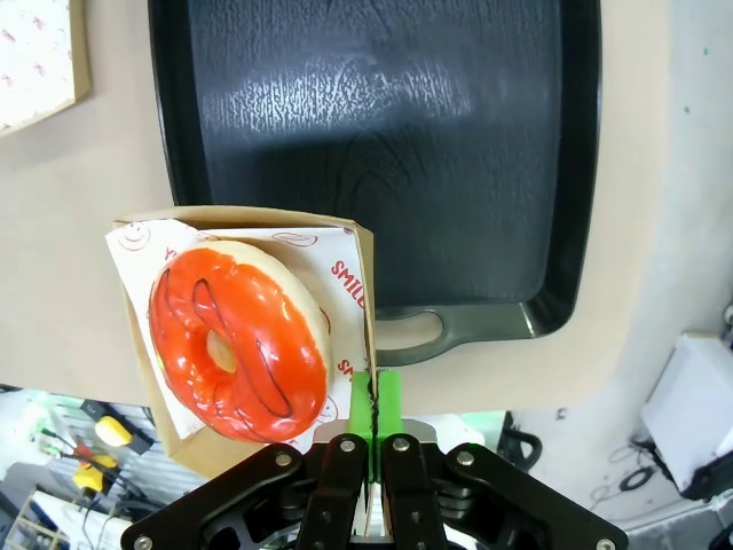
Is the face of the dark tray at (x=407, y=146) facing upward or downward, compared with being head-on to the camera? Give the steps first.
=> Normal (right, down, forward): x=-0.03, y=0.45, z=-0.89
Result: downward
